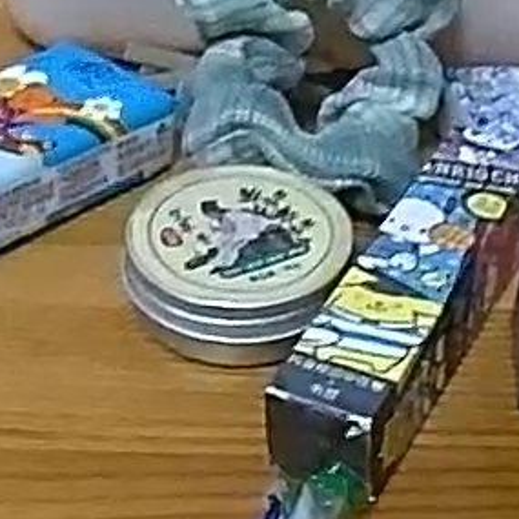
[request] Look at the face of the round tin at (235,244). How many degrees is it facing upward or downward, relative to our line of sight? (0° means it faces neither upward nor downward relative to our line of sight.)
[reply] 50 degrees upward
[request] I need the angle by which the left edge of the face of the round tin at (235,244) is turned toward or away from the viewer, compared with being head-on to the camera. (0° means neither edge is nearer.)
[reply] 2 degrees toward the viewer
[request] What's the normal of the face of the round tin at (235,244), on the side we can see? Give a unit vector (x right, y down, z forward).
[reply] x=0.03, y=-0.76, z=-0.65
